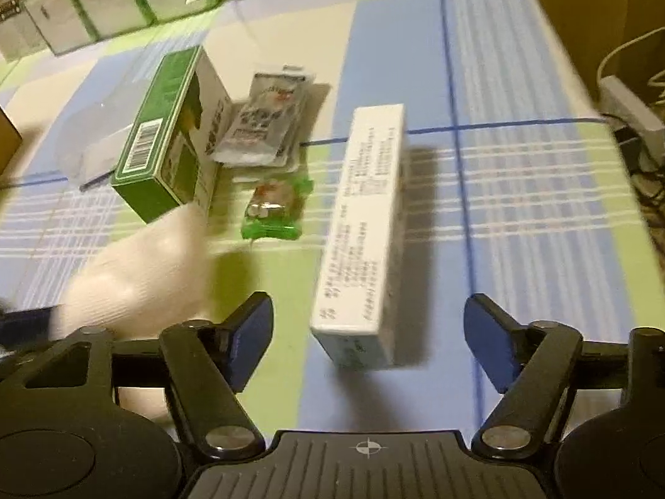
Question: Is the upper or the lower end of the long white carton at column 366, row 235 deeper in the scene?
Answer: Upper.

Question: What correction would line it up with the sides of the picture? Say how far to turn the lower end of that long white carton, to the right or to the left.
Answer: Turn it 6 degrees right.

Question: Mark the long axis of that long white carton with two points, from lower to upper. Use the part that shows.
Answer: column 351, row 367 and column 380, row 102

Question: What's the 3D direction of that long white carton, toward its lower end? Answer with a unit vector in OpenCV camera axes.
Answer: [-0.13, 0.84, -0.52]

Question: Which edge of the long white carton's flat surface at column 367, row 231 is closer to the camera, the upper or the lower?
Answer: Lower.

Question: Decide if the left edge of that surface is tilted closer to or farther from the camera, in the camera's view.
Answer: Farther.

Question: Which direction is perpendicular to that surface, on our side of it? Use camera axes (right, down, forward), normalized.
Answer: [-0.27, -0.55, -0.79]

